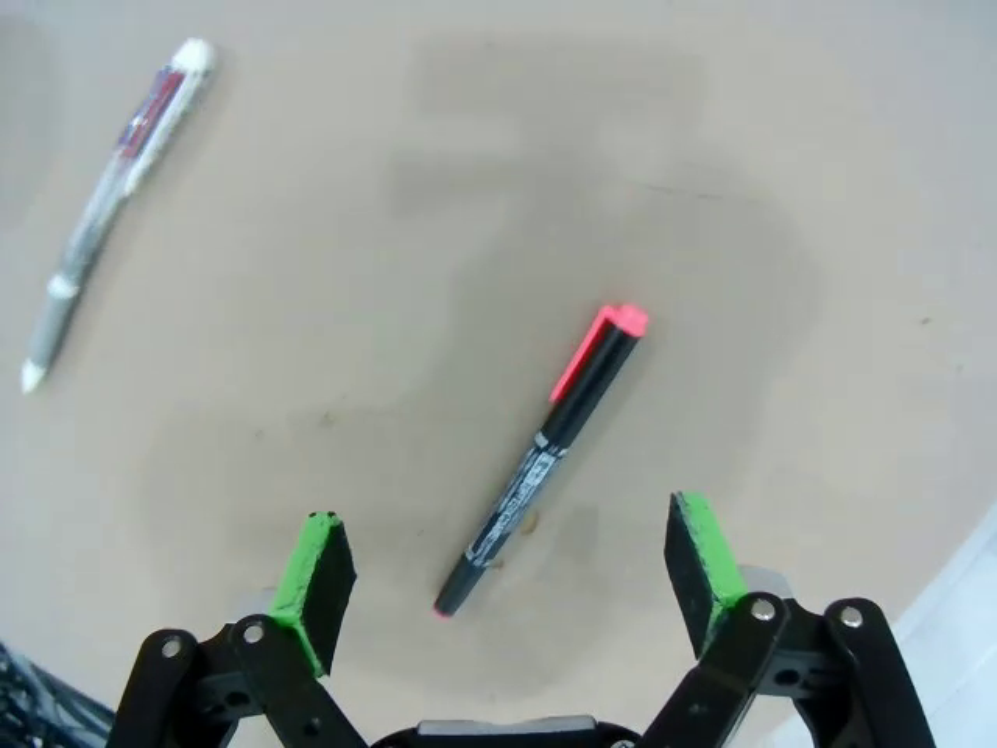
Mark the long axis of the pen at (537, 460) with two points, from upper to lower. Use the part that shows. (630, 303) and (441, 615)
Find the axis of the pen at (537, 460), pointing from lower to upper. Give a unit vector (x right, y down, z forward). (0.44, -0.83, -0.34)
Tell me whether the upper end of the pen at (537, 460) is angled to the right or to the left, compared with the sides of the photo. to the right
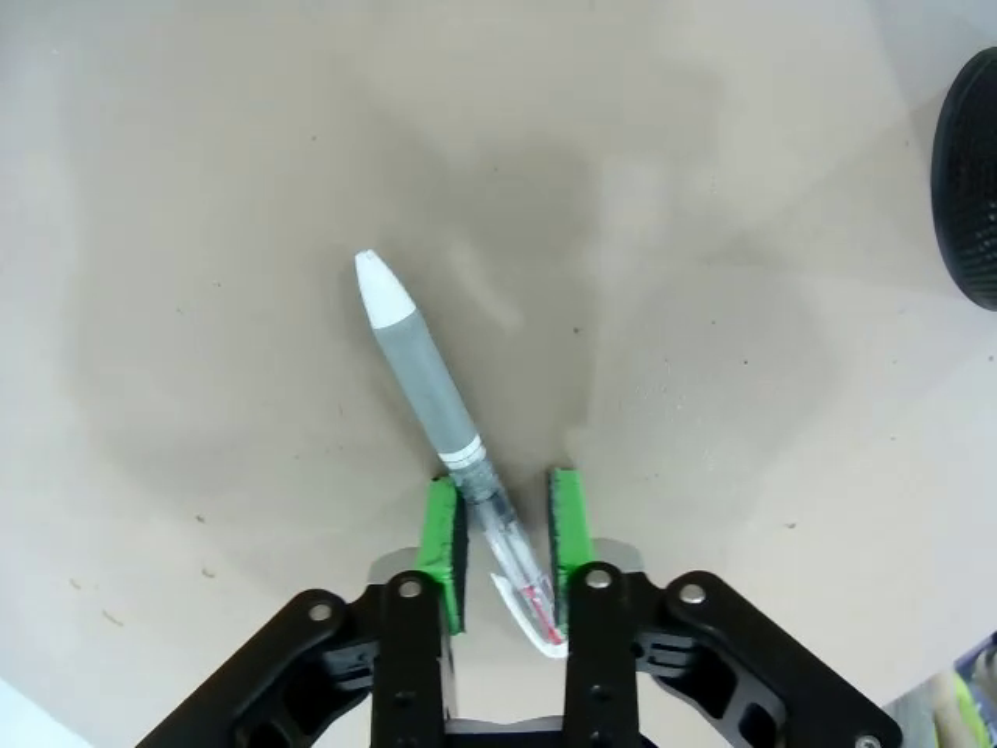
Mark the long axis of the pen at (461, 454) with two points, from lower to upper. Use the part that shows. (564, 655) and (364, 250)
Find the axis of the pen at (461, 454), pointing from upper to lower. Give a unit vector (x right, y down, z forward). (0.34, 0.83, 0.45)
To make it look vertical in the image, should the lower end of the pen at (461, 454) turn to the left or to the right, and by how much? turn it to the left by 26 degrees
